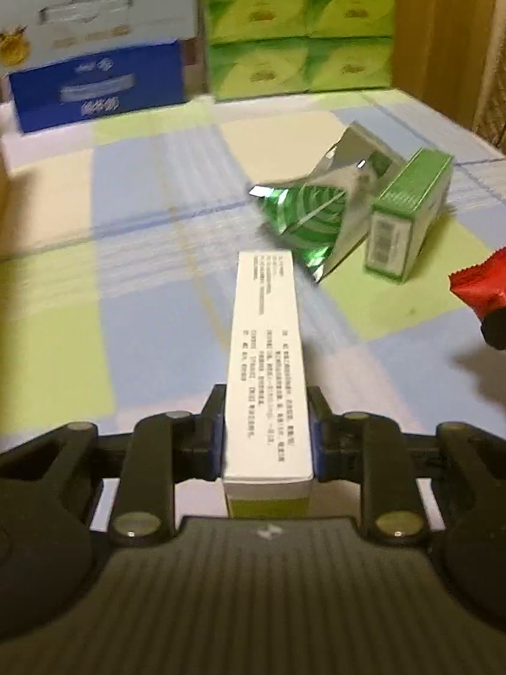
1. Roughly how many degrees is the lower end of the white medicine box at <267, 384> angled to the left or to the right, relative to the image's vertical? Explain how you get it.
Ends: lower <265, 518>; upper <269, 250>
Result: To the left by 1 degree.
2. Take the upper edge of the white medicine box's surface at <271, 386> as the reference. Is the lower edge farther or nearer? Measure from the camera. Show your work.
Normal (right, down, forward): (-0.06, -0.77, -0.64)
Result: Nearer.
